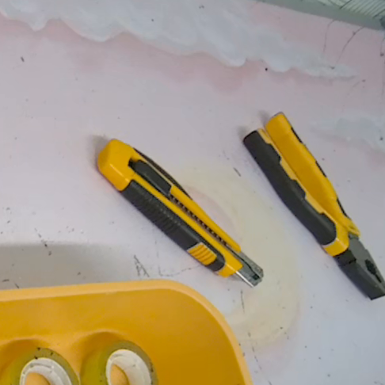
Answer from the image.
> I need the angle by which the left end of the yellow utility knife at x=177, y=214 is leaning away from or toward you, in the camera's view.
toward me by 19°
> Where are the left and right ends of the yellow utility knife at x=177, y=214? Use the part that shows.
x=104, y=146 and x=254, y=286
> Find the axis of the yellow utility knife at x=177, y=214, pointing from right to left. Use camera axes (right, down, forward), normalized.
(-0.68, -0.66, -0.31)
